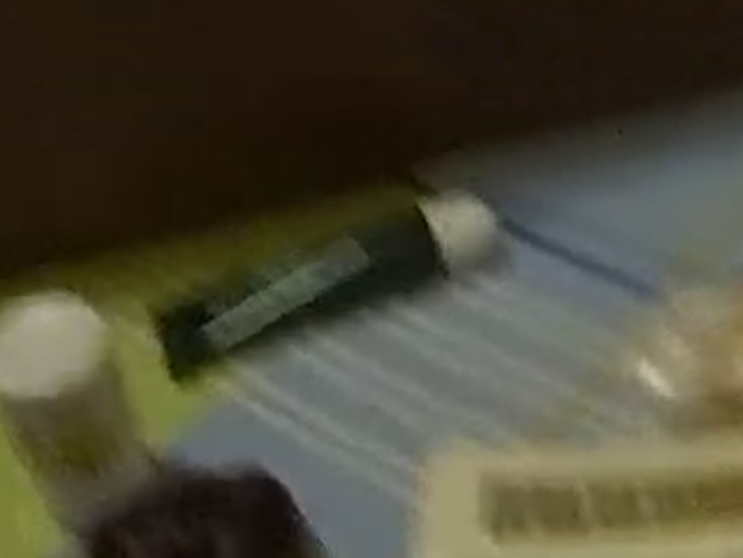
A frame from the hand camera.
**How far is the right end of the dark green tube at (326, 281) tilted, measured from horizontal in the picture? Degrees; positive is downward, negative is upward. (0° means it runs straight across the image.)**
-21

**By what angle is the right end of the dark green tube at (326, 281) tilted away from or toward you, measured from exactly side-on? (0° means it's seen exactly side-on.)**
0 deg

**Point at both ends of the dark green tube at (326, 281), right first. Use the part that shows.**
(494, 216) and (158, 347)

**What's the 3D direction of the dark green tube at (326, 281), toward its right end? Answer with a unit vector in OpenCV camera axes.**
[0.93, -0.36, 0.02]

